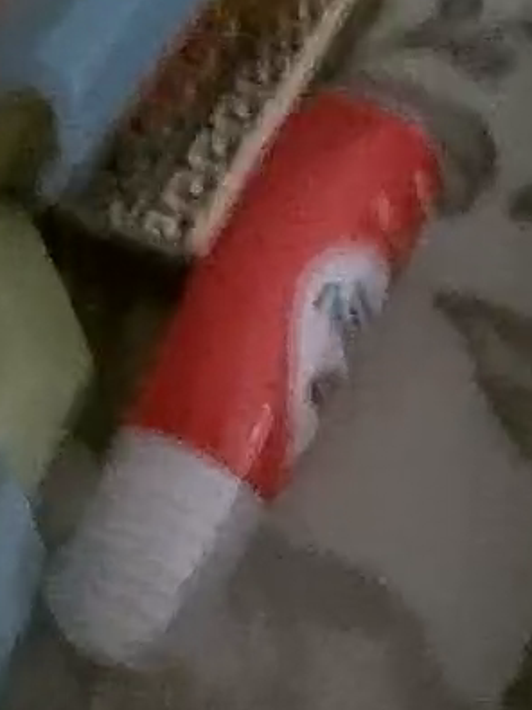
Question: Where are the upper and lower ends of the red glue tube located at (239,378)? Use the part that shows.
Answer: (390,105) and (88,654)

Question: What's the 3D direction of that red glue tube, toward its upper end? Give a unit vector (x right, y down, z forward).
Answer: (0.46, -0.85, 0.27)

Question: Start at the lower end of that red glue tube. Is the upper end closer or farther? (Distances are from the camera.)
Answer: farther

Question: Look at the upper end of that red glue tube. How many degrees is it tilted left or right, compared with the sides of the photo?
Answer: 29 degrees right

